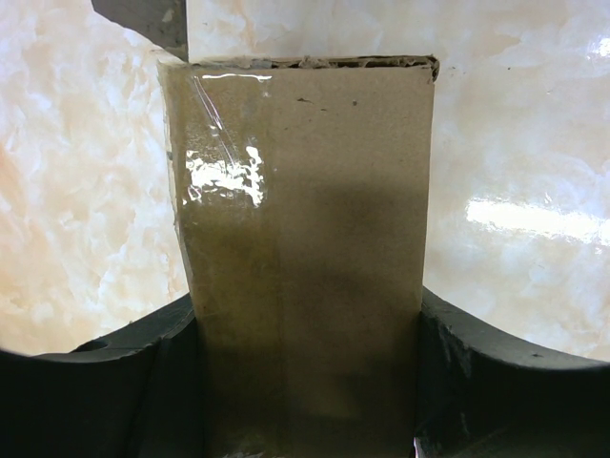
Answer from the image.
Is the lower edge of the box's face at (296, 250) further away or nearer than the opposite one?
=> Further away.
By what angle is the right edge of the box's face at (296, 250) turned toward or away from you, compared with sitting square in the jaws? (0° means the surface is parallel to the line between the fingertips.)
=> 1 degree away.
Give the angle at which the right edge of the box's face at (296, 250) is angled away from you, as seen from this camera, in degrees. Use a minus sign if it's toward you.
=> -2
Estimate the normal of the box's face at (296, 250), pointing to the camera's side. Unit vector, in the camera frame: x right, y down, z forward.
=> (-0.02, 0.20, -0.98)
